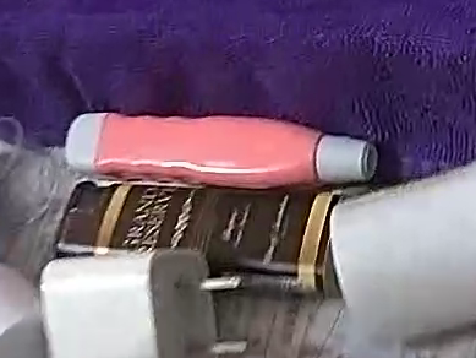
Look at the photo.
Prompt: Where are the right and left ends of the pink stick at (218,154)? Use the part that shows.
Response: (375,165) and (64,142)

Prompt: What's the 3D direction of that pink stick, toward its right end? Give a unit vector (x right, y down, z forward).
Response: [0.86, 0.07, -0.51]

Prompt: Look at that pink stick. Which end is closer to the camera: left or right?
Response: the right end

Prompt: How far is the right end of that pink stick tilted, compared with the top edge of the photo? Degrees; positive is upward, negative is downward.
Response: -4

